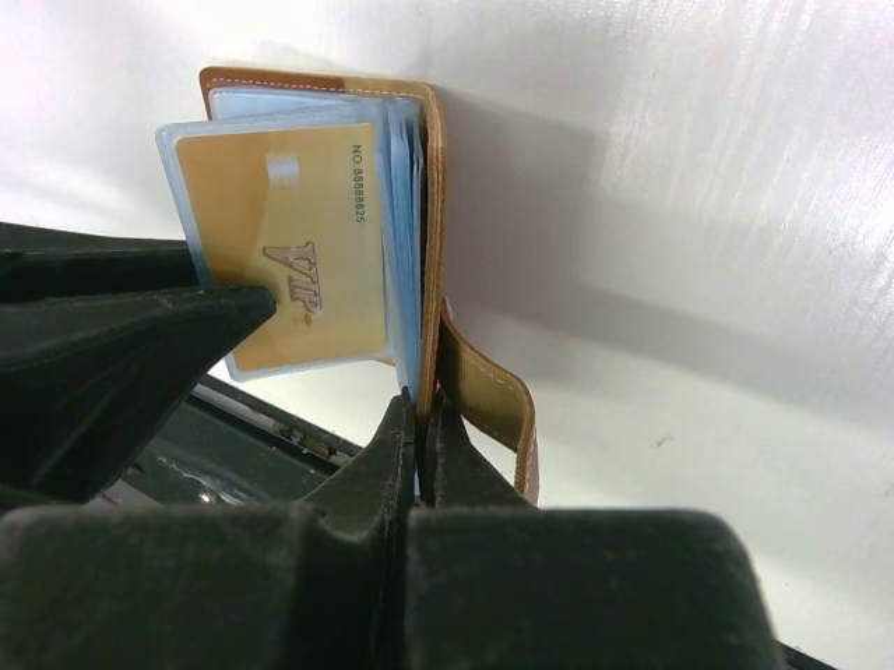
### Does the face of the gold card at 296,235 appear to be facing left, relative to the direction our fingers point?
no

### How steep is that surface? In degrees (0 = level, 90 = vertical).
44 degrees

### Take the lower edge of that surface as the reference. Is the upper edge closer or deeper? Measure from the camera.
closer

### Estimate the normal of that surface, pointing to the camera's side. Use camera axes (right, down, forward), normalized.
[0.27, 0.58, -0.77]

